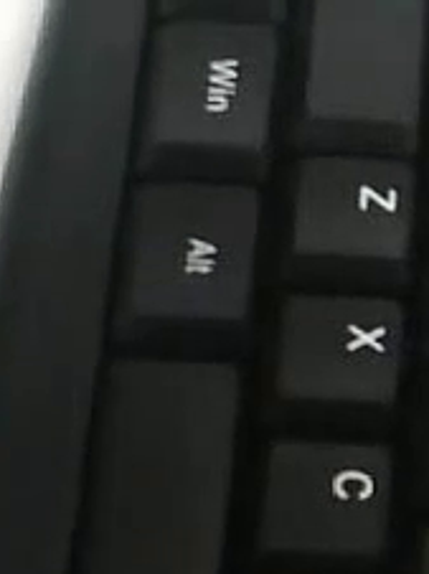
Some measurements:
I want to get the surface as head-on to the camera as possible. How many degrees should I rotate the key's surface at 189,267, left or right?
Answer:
turn it 14 degrees right
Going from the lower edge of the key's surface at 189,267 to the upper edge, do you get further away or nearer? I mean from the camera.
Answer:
further away
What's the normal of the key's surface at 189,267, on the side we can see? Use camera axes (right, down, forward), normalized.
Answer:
x=-0.21, y=-0.45, z=-0.87
